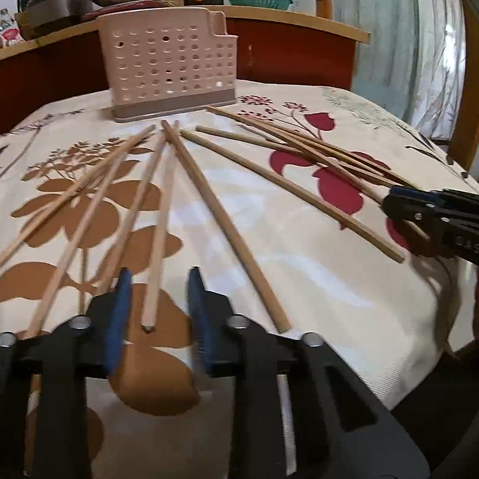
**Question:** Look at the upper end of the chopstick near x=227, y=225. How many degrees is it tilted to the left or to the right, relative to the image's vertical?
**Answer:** 31° left

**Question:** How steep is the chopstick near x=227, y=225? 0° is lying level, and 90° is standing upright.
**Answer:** 0°

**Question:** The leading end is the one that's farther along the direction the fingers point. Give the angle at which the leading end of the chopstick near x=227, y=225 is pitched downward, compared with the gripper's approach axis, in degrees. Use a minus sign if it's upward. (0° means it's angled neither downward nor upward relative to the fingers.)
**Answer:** -26

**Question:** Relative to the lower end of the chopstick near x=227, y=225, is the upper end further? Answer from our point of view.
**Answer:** yes

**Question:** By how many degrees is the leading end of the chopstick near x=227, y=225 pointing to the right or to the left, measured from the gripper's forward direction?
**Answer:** 14° left

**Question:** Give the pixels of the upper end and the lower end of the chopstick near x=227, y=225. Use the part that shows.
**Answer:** x=160, y=121 and x=285, y=331

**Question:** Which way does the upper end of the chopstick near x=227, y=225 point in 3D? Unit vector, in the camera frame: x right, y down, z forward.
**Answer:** (-0.43, -0.71, 0.55)

